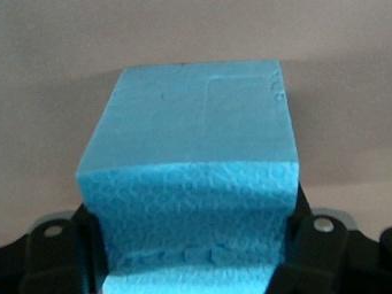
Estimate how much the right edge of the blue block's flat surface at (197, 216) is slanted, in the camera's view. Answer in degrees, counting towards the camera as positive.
5

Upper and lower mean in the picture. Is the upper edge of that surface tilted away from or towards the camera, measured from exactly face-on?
towards the camera

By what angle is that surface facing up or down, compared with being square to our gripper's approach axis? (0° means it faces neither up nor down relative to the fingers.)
down by 9°

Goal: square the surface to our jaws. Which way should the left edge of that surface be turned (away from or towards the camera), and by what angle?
turn it towards the camera by 1°

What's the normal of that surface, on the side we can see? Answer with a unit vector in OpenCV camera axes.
(-0.07, 0.53, -0.85)

